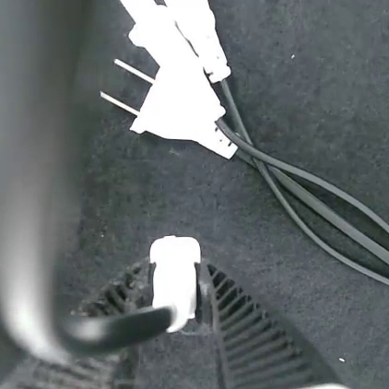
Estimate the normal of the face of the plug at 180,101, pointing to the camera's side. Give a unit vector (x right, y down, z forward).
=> [-0.25, 0.46, -0.85]
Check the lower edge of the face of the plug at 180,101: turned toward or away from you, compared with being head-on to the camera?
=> away
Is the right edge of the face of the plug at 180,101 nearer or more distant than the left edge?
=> nearer
